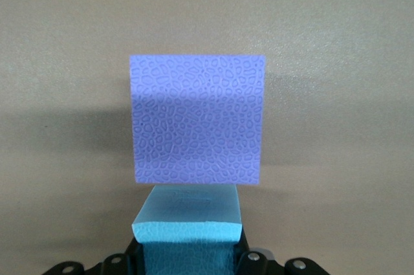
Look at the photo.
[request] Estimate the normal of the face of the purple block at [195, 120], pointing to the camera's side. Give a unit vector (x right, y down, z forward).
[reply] x=-0.06, y=0.19, z=-0.98
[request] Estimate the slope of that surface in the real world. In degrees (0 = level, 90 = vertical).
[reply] 3 degrees
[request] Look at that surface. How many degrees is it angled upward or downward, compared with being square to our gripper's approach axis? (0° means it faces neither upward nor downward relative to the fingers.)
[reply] down by 7 degrees
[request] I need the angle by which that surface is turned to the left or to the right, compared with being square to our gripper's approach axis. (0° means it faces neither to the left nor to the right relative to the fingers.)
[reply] left by 3 degrees
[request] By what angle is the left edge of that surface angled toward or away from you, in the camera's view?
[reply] away by 6 degrees
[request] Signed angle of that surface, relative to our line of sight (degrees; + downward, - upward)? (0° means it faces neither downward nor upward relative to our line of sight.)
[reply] 7
